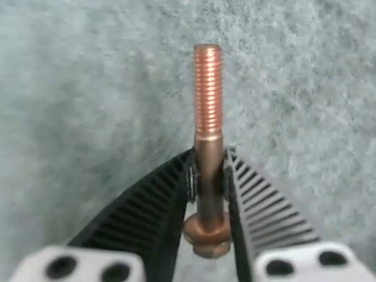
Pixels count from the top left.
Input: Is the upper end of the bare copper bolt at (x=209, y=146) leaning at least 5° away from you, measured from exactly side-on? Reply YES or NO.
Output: NO
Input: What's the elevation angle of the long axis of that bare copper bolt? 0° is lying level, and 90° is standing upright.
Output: 4°
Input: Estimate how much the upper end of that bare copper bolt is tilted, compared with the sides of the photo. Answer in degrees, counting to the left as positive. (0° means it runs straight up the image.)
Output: 0
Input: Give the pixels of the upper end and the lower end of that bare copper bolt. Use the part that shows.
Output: (x=209, y=44) and (x=209, y=258)
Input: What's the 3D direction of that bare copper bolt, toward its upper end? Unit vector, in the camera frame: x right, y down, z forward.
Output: [-0.02, -0.94, -0.34]
